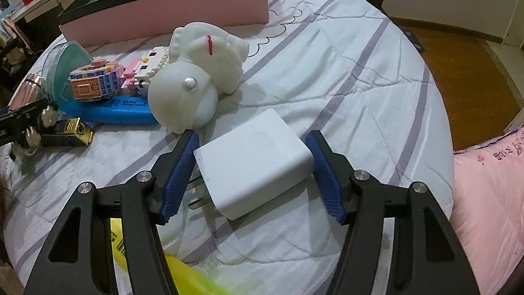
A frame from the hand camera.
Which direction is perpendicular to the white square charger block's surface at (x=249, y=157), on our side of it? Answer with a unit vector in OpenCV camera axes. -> x=-0.15, y=-0.50, z=-0.85
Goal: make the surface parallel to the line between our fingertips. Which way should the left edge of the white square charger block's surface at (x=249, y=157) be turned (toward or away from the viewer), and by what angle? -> turn it toward the viewer by 11°
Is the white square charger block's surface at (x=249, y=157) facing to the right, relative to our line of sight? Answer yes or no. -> no
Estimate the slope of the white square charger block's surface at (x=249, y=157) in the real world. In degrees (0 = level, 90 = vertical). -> 6°
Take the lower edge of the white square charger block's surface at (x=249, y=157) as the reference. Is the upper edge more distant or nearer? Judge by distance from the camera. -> more distant
